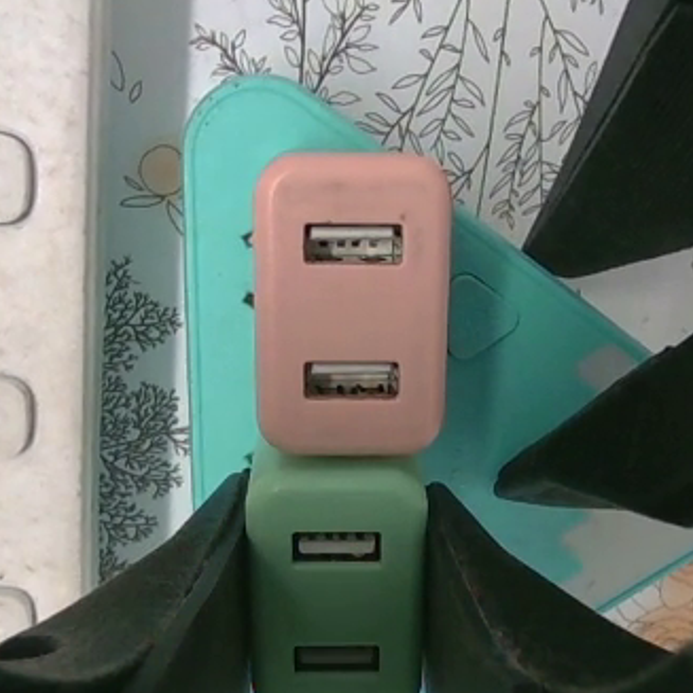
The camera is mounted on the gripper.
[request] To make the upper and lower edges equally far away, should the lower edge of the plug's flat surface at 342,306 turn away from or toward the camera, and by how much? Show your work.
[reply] Normal (right, down, forward): x=0.04, y=0.18, z=-0.98
Result: Turn it toward the camera by 8°.
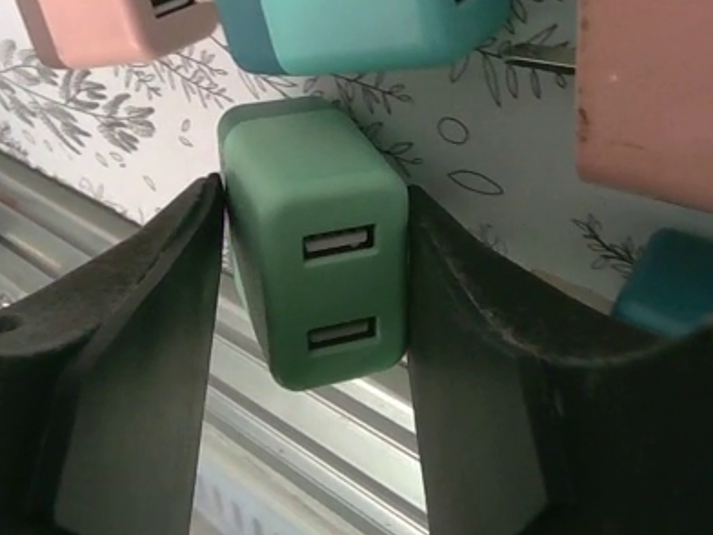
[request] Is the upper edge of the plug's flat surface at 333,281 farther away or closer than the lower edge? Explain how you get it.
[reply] Normal (right, down, forward): x=0.26, y=0.52, z=-0.82
Result: Closer.
